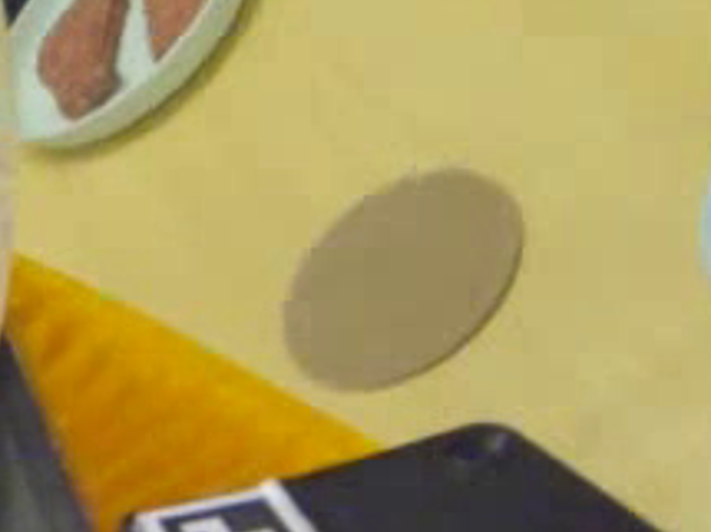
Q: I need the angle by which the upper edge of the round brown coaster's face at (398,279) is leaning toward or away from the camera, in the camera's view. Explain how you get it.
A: Normal (right, down, forward): (-0.50, -0.45, -0.75)
Result: Away by 29 degrees
